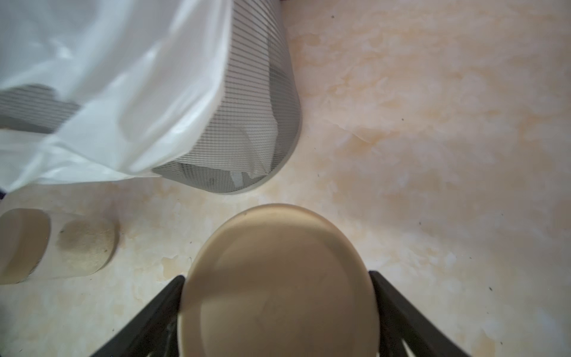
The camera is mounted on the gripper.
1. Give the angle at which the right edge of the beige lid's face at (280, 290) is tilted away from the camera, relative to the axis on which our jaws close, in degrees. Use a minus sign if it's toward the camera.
-4
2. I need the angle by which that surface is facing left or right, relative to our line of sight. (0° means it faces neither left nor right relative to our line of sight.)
left by 4 degrees
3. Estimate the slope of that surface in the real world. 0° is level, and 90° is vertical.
13 degrees
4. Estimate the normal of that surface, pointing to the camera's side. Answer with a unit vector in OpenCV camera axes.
[-0.04, -0.28, -0.96]
